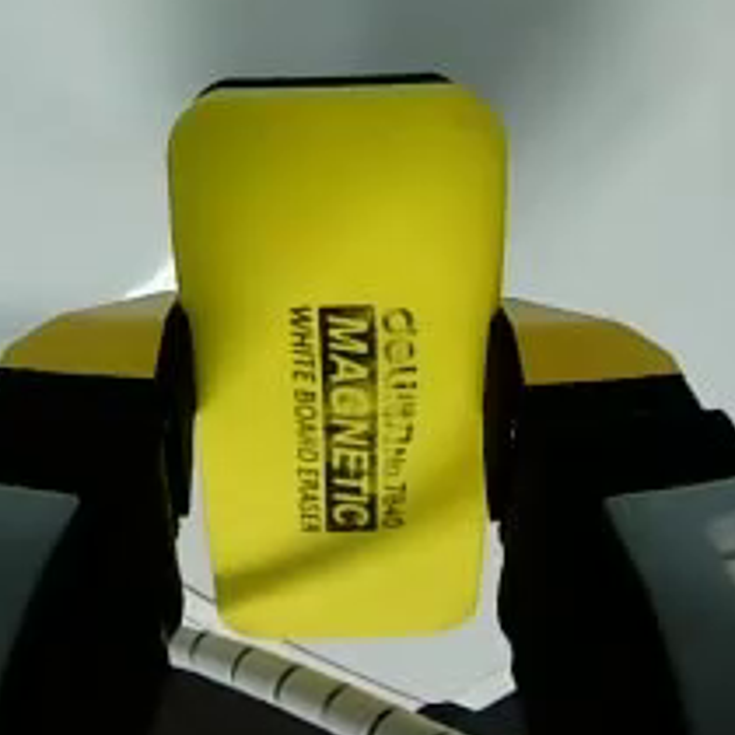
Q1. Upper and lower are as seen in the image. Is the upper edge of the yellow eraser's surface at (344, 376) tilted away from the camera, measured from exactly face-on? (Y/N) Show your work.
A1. Normal (right, down, forward): [0.03, 0.42, -0.90]
Result: N

